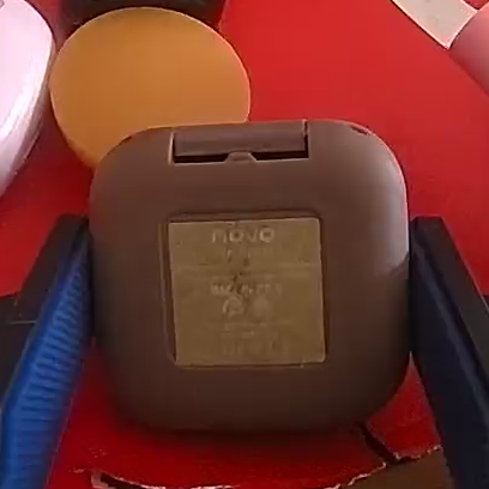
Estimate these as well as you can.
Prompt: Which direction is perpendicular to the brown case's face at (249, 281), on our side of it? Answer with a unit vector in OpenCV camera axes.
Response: (0.04, -0.02, -1.00)

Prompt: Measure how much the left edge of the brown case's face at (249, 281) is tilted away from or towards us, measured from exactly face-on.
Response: 2° towards

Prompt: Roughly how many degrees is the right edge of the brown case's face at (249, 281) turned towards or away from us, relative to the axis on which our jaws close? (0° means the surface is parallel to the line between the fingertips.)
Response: 1° away

